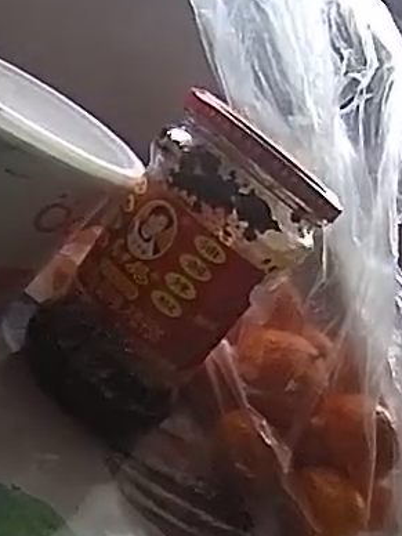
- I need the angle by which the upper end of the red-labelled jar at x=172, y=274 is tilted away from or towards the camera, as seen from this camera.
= 15 degrees towards
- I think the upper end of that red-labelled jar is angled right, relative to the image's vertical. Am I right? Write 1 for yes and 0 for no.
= 1
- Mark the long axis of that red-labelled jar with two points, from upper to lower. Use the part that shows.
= x=271, y=139 and x=68, y=411
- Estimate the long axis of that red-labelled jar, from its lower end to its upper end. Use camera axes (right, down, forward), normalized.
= (0.61, -0.77, -0.21)
